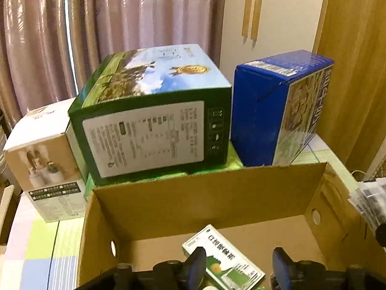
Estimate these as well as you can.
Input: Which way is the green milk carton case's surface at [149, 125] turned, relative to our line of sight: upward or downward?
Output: downward
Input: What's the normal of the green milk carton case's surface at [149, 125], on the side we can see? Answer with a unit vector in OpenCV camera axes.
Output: (0.16, 0.55, -0.82)
